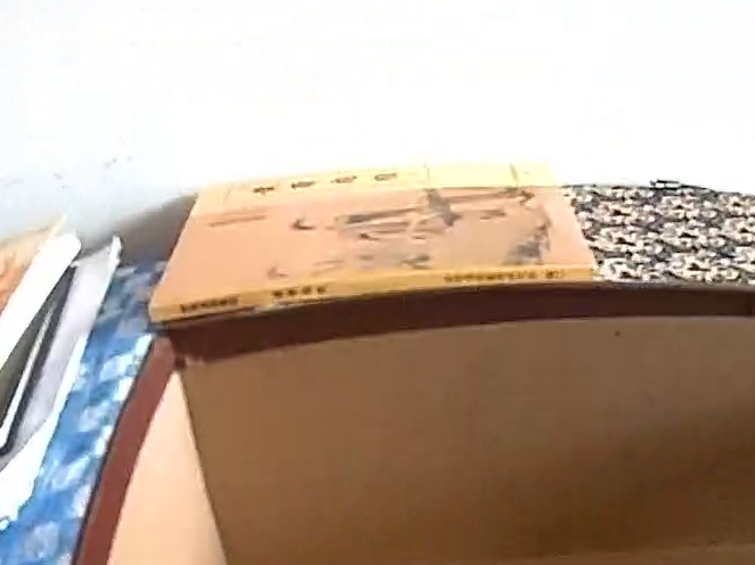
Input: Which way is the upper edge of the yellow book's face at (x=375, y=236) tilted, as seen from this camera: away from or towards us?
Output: Away.
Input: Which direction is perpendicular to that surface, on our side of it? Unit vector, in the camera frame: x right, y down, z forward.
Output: x=-0.08, y=-0.86, z=-0.50
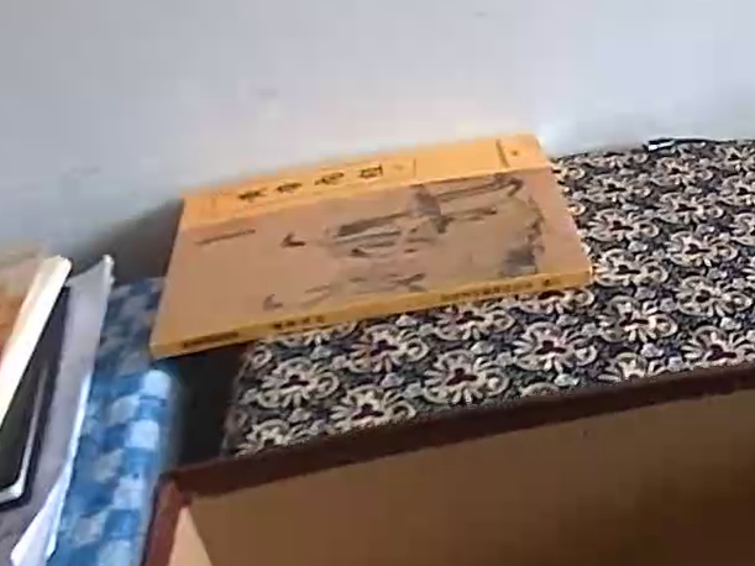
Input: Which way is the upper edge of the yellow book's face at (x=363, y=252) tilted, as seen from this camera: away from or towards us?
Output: Away.
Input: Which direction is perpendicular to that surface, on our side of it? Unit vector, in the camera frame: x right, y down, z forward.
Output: x=-0.18, y=-0.80, z=-0.58
